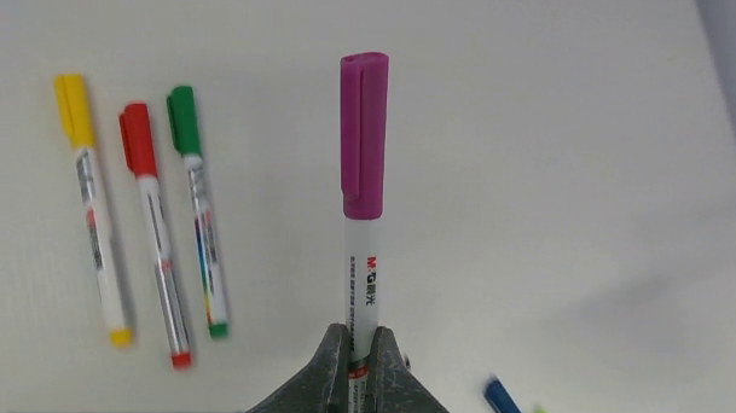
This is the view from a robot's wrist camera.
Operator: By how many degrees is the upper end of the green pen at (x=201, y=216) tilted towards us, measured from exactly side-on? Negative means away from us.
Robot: -19
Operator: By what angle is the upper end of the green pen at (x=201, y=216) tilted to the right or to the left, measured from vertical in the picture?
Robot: 10° left
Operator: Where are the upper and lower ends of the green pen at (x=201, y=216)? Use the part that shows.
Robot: (x=178, y=85) and (x=223, y=337)
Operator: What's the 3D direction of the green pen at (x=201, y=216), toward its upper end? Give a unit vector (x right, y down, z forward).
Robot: x=-0.21, y=-0.94, z=0.27
